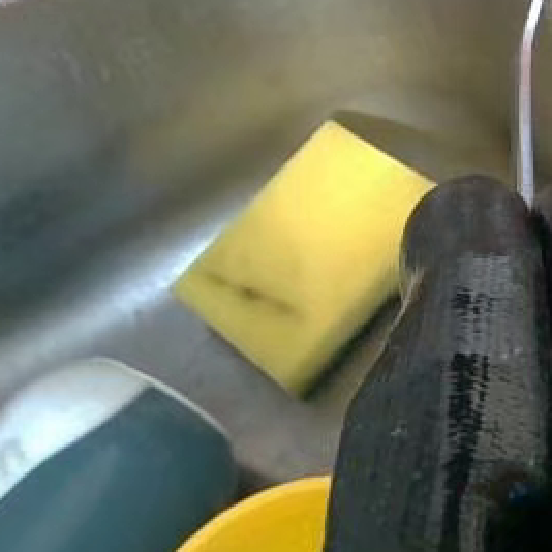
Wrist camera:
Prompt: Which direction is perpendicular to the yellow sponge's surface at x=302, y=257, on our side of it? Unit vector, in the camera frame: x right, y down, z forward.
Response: x=-0.34, y=-0.35, z=-0.88

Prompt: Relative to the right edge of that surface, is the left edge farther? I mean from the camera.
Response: Yes.

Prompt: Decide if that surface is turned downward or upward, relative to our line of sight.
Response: Up.

